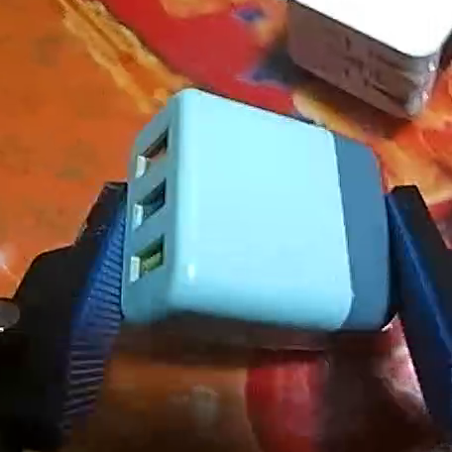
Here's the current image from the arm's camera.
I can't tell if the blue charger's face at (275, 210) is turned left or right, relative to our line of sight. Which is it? right
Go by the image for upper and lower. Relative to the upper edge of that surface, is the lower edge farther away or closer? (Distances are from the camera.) closer
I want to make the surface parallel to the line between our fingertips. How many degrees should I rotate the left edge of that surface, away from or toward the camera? turn it 29° away from the camera
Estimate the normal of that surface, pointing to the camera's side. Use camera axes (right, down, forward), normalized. [0.46, -0.40, -0.79]
